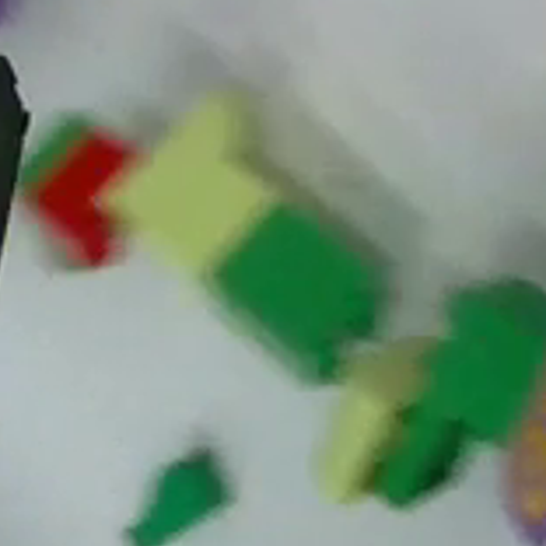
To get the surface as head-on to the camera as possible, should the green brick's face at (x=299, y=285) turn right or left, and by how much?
turn it 5° right

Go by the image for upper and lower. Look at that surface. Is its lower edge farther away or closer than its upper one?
closer

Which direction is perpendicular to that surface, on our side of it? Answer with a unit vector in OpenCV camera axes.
[-0.10, -0.33, -0.94]

